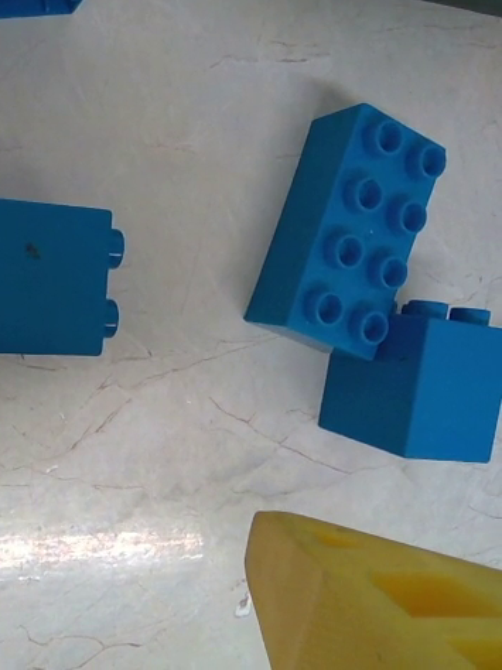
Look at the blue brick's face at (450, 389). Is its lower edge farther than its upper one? Yes
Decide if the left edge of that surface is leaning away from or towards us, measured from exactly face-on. Towards
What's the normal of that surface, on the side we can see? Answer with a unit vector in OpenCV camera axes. x=0.58, y=0.09, z=-0.81
